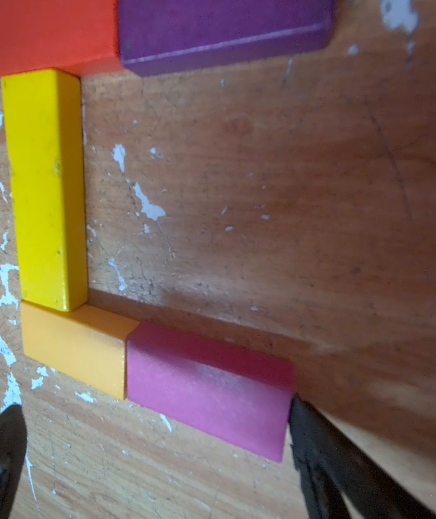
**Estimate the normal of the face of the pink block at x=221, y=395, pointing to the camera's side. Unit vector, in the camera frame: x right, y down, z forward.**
[-0.26, 0.25, -0.93]

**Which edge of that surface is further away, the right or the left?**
left

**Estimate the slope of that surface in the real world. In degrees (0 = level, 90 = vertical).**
1 degree

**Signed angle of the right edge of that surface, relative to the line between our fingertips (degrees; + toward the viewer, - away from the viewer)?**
26

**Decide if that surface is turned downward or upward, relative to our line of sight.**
down

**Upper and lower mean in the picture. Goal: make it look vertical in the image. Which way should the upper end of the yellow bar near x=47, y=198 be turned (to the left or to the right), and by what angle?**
turn it 3 degrees right

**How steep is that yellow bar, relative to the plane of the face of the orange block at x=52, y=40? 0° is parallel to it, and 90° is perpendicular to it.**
1 degree

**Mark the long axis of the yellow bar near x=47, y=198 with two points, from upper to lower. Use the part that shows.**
x=40, y=68 and x=54, y=312

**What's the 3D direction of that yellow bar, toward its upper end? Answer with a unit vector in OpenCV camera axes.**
[0.09, -0.96, -0.26]

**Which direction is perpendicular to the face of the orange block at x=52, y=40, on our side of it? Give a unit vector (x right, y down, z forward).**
[-0.26, 0.25, -0.93]

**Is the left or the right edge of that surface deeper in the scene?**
left

